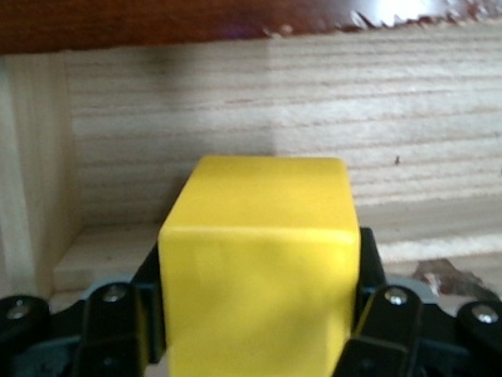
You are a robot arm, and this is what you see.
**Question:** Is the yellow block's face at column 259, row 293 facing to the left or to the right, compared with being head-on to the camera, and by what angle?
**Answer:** To the left by 7°

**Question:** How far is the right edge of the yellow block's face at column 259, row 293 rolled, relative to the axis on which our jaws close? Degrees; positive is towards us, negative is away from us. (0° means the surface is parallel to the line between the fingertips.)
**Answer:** 2

